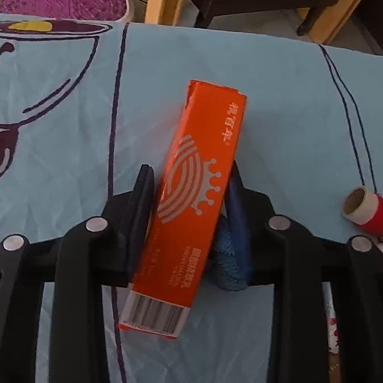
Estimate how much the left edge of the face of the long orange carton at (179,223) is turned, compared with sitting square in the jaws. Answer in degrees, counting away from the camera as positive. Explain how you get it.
Normal (right, down, forward): [0.10, -0.20, -0.98]
Line between the fingertips: [1.00, 0.00, 0.03]
Result: -4
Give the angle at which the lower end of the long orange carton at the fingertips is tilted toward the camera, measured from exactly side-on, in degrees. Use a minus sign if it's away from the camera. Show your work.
Ends: lower (149,336); upper (217,84)
Axis, upper to lower (right, down, forward): [-0.24, 0.95, -0.21]
Result: 9
